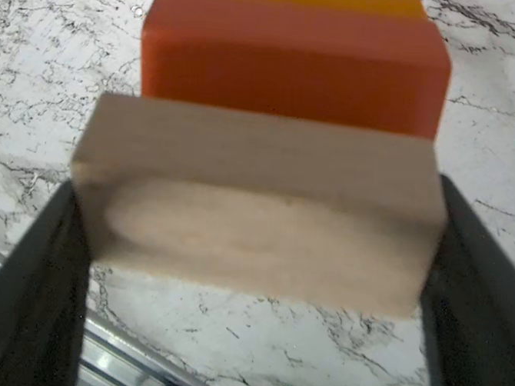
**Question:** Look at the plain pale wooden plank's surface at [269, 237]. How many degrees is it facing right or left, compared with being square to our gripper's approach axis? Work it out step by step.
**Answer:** Normal (right, down, forward): (-0.09, 0.77, -0.63)
Fingers: (-0.01, -0.81, 0.59)
Result: 6 degrees left.

